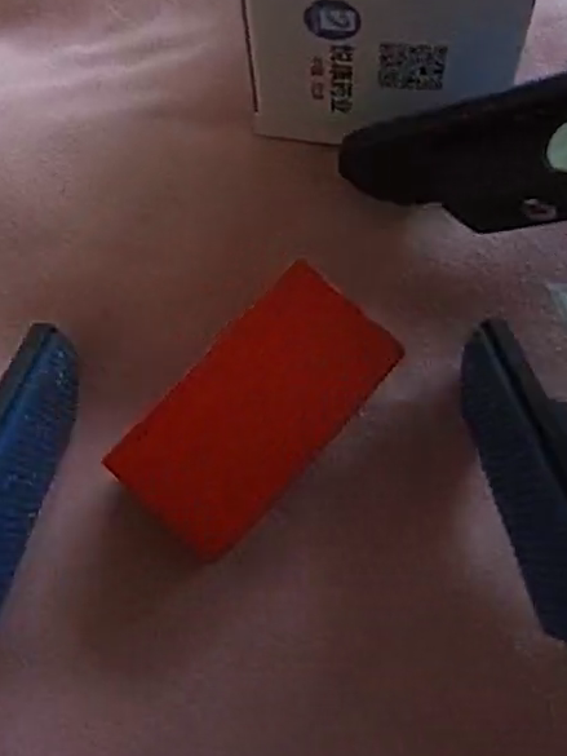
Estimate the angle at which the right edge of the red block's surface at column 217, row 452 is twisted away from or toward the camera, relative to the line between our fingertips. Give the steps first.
Normal (right, down, forward): [0.07, -0.05, -1.00]
Line between the fingertips: [1.00, 0.00, 0.02]
Result: away by 3 degrees
